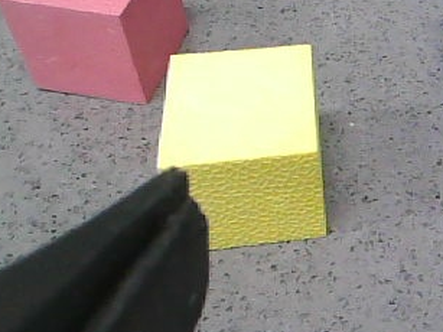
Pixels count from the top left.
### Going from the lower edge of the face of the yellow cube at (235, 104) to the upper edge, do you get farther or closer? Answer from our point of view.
farther

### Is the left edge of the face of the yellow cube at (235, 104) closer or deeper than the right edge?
deeper

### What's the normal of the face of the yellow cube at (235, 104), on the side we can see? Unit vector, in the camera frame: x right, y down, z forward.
[-0.17, -0.61, -0.78]

